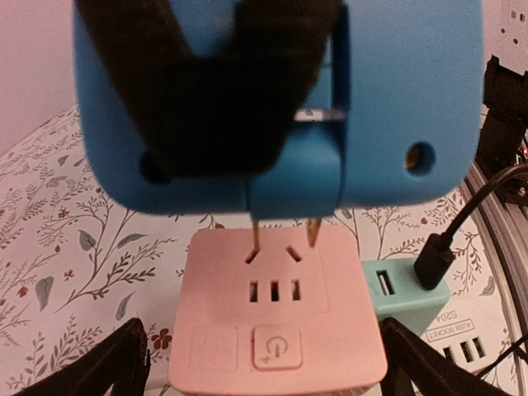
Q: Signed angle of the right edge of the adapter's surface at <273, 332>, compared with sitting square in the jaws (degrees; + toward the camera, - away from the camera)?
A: 2
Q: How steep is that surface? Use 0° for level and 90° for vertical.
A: 1 deg
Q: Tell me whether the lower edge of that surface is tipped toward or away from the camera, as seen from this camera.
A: toward the camera
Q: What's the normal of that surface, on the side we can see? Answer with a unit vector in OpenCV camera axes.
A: x=-0.03, y=-0.76, z=-0.65
